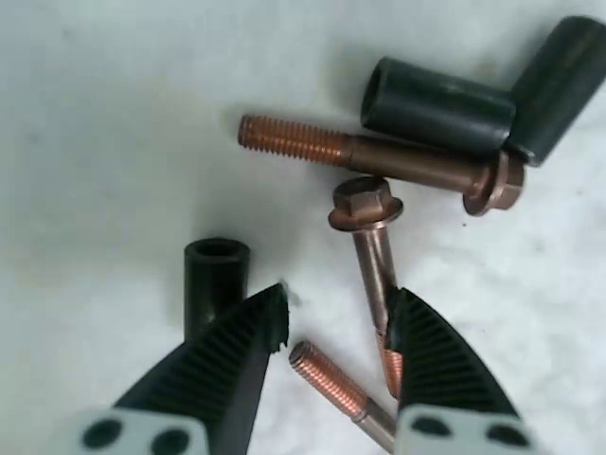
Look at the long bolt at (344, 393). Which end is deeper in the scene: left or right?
Right.
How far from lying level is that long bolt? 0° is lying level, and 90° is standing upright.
0°.
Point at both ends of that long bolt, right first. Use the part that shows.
(399, 443) and (294, 347)
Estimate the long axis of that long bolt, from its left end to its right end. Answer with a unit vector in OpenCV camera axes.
x=0.68, y=0.69, z=0.25
